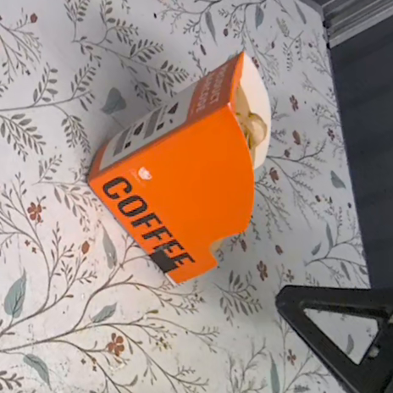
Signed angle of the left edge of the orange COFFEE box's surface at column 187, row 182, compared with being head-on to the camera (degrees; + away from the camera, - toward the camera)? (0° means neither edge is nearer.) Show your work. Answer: Normal (right, down, forward): x=-0.21, y=0.61, z=-0.77
Result: 15
